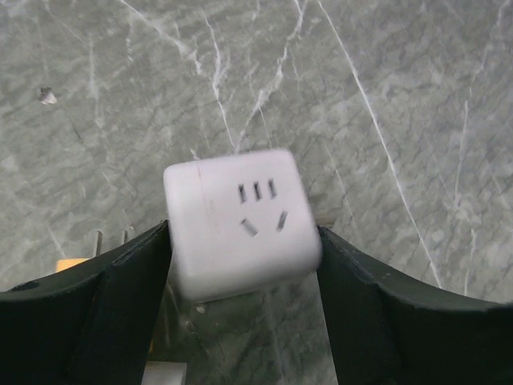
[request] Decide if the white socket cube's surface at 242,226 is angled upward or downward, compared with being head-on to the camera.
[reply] Up
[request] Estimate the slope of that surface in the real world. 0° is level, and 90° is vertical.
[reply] 1 degree
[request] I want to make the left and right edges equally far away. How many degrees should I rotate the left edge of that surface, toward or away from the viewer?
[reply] Turn it away from the viewer by 5 degrees
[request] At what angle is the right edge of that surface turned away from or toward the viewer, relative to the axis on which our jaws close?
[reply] Away by 7 degrees
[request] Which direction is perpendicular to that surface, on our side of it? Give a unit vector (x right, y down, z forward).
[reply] [0.12, -0.36, -0.92]
